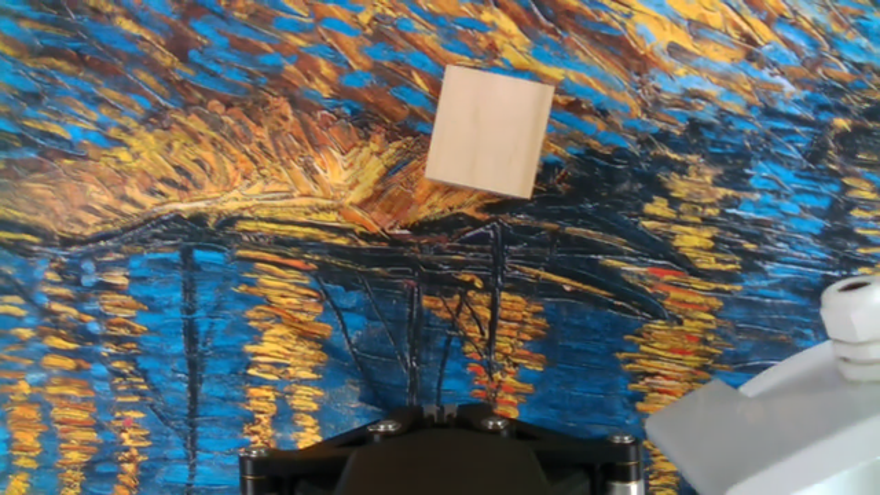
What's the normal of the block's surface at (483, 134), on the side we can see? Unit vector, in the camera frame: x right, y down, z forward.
[0.00, 0.07, -1.00]
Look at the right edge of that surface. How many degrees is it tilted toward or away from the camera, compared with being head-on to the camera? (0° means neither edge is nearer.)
4 degrees away
